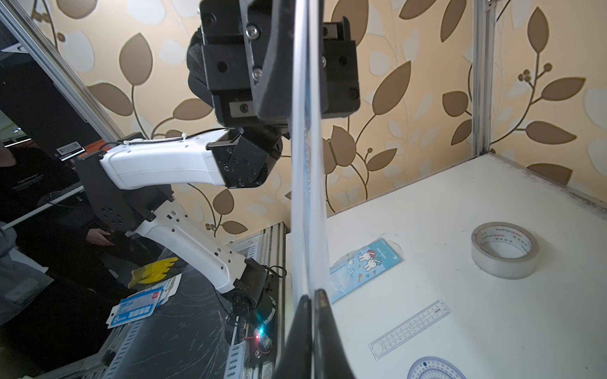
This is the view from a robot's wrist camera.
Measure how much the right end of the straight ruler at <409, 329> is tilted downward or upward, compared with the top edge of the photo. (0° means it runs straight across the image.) 33° upward
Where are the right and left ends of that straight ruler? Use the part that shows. <446, 304> and <372, 353>
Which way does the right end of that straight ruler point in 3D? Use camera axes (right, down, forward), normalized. [0.88, -0.46, 0.06]
